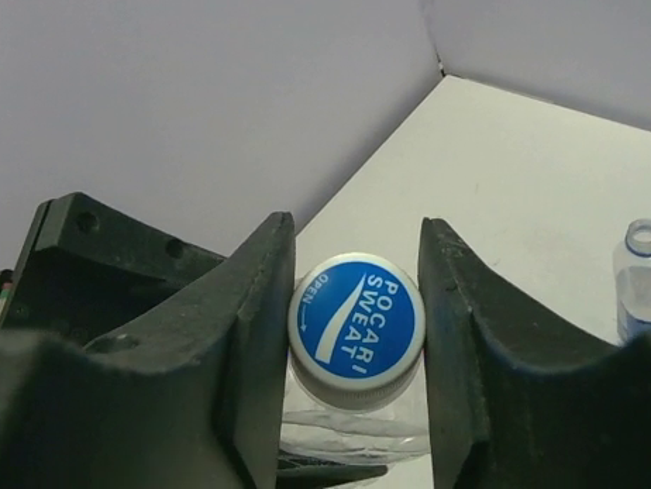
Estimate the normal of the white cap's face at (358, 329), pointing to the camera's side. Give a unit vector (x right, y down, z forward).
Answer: [-0.05, -0.33, -0.94]
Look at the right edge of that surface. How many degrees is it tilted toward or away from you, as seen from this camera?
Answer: 0°
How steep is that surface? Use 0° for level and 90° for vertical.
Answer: 26°
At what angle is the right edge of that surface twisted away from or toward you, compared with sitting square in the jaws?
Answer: 0°
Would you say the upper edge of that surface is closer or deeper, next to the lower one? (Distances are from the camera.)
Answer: deeper
